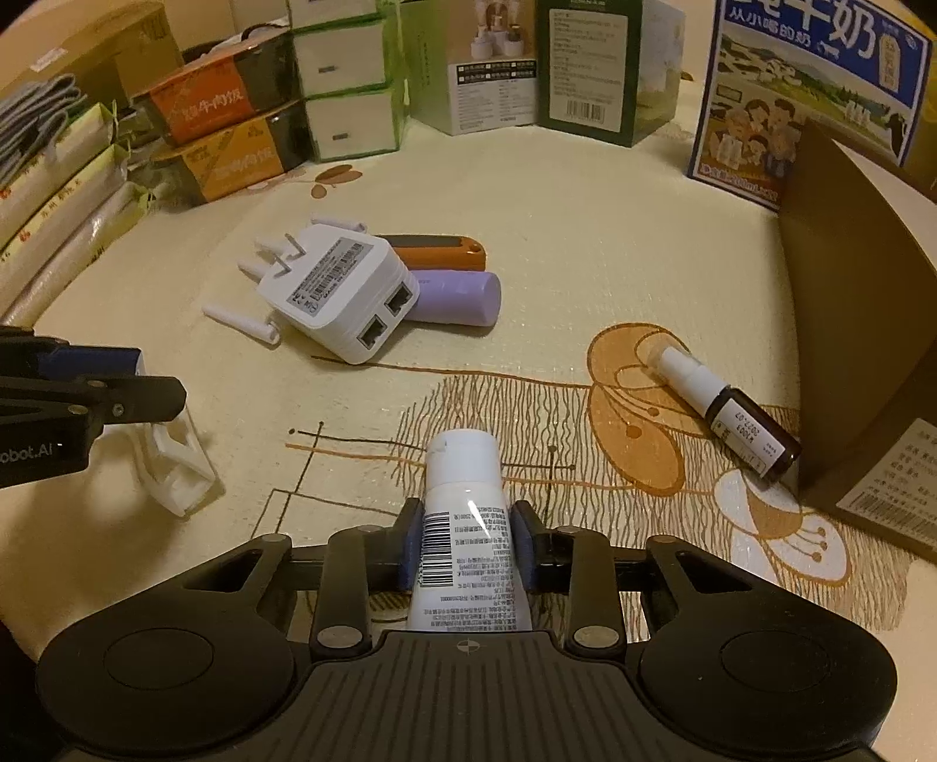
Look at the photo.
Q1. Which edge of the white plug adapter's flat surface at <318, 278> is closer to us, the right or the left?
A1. The right edge.

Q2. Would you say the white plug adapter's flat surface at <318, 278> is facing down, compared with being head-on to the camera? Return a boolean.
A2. False

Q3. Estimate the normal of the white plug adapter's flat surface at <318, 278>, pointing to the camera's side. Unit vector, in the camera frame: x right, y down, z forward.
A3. [-0.36, -0.47, -0.81]

